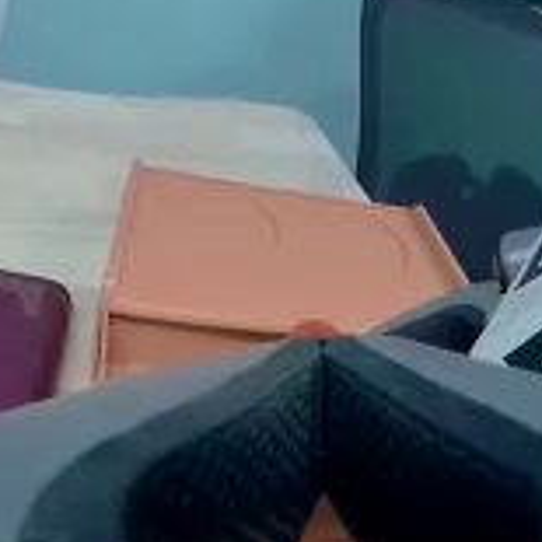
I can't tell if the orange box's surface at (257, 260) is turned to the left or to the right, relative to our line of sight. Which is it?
to the right
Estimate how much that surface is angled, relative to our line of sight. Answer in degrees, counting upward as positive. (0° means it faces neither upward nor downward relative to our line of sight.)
48
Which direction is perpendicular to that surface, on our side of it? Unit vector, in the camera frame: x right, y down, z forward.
x=0.28, y=-0.70, z=-0.66
